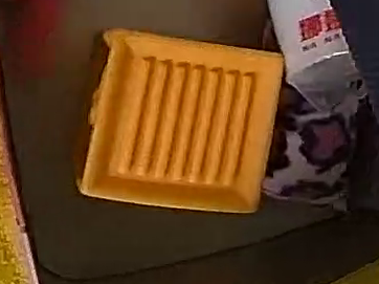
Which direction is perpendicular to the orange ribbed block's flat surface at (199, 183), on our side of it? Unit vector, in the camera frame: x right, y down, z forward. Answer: (0.23, 0.14, -0.96)
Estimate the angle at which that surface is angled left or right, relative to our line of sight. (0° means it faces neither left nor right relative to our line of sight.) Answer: 15° right.
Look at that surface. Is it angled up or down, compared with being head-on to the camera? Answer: Down.
